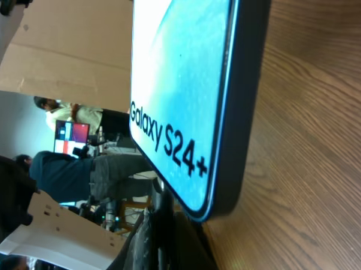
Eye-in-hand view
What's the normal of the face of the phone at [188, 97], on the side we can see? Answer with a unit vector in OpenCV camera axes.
[-0.91, 0.00, -0.41]
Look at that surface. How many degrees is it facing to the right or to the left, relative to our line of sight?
left by 64 degrees
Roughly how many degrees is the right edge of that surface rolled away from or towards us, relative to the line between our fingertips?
towards by 68 degrees
